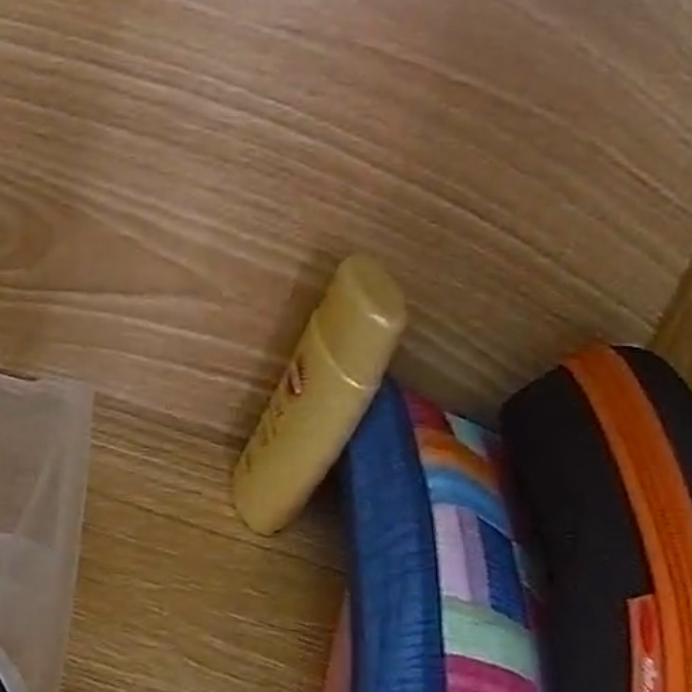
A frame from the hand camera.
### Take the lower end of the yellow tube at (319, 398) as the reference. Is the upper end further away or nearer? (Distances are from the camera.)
Nearer.

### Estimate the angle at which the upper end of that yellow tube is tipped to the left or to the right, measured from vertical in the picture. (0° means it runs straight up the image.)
Right by 28 degrees.

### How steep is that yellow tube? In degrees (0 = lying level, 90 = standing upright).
88 degrees.

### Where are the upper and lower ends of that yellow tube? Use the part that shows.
(383, 264) and (246, 527)

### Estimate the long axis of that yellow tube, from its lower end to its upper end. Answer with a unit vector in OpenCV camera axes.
[0.44, -0.79, -0.42]

